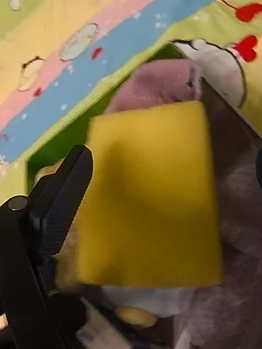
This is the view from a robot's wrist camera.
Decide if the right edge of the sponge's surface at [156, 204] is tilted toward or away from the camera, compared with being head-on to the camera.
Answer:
Toward
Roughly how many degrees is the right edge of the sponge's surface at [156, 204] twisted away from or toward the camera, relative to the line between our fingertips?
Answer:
16° toward
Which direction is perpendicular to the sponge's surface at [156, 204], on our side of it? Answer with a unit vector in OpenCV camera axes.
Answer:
(-0.41, -0.22, -0.88)
